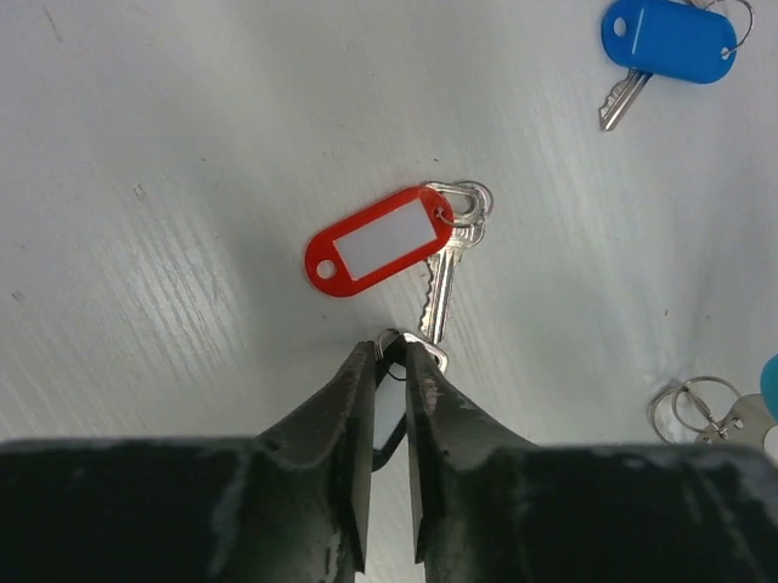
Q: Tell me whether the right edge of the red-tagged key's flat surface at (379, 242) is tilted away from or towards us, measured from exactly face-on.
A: away
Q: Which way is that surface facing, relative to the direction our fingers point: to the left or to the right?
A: right
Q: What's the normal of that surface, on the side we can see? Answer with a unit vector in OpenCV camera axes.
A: x=0.17, y=0.23, z=-0.96
